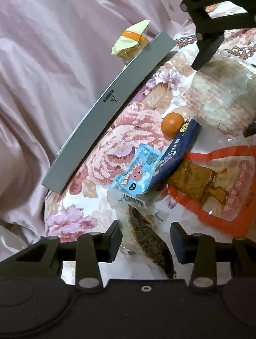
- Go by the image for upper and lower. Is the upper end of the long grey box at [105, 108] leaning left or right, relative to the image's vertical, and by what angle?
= right by 38°
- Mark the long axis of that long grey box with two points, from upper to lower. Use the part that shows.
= [170, 36] and [50, 190]
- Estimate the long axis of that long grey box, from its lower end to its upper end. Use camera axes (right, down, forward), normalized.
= (0.59, -0.80, -0.09)
